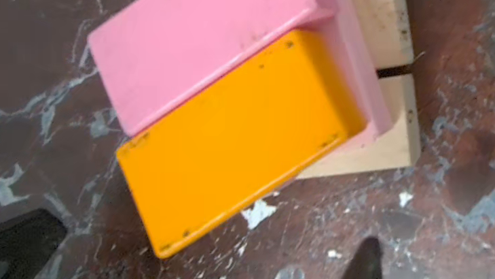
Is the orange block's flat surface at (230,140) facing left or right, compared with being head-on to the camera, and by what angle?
left by 34 degrees
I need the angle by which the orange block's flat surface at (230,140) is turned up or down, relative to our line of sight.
down by 11 degrees
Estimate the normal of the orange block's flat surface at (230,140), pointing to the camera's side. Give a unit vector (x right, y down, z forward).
(-0.53, 0.16, -0.83)
